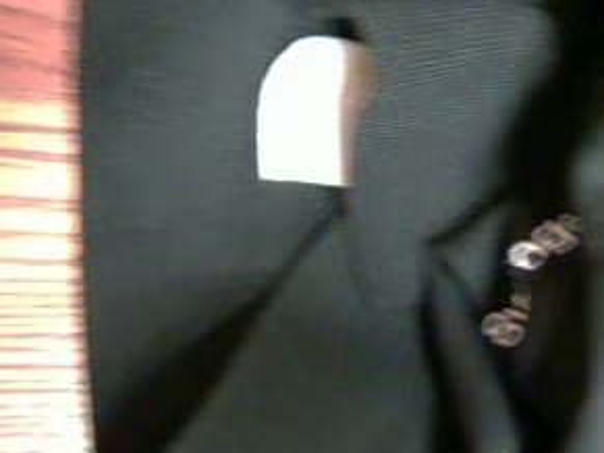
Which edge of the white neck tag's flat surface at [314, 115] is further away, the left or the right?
right
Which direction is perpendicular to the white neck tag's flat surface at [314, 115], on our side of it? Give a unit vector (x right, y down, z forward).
[0.14, 0.23, -0.96]
